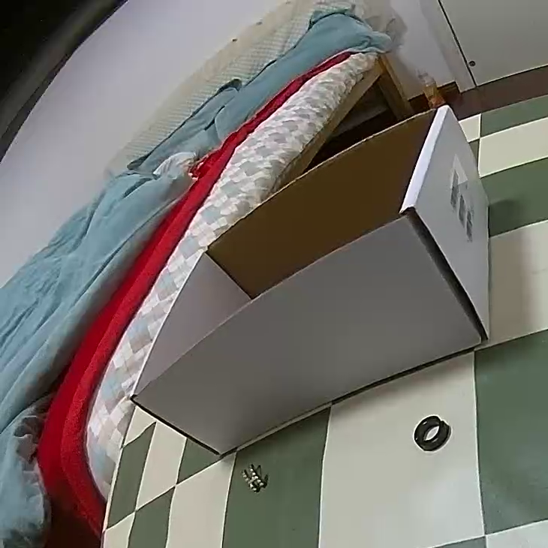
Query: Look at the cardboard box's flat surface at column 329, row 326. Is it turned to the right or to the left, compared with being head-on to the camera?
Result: To the left.
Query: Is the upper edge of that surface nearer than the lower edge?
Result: Yes.
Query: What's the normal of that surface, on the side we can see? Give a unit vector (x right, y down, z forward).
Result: x=-0.25, y=0.61, z=-0.75
